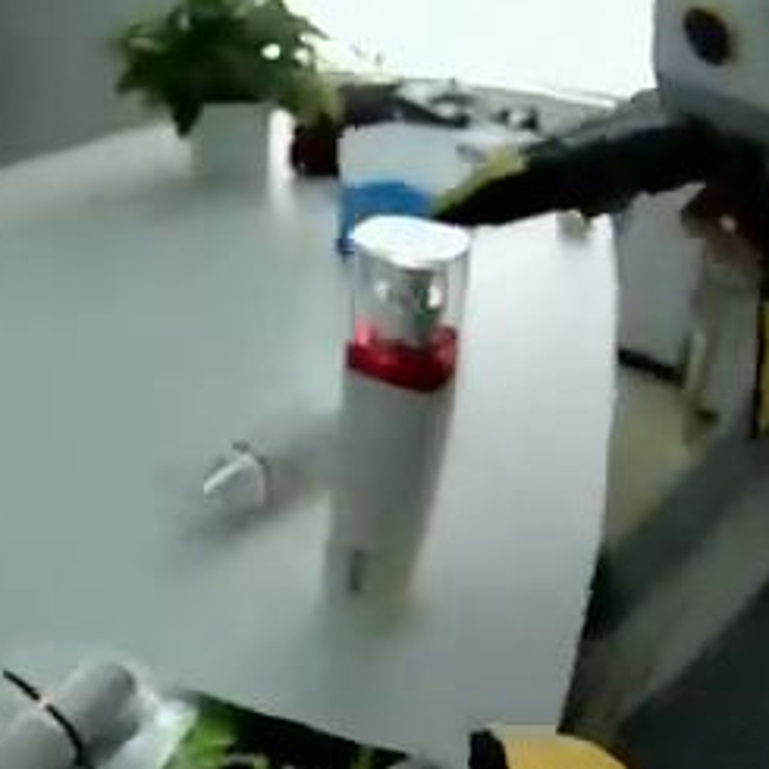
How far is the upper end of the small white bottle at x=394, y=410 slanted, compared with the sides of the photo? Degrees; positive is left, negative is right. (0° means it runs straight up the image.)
-7

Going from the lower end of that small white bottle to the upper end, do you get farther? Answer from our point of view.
no

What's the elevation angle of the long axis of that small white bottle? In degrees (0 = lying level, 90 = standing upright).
85°

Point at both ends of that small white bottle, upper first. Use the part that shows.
x=410, y=218 and x=361, y=601

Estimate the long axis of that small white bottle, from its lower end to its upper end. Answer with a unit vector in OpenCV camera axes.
(0.11, -0.90, -0.41)

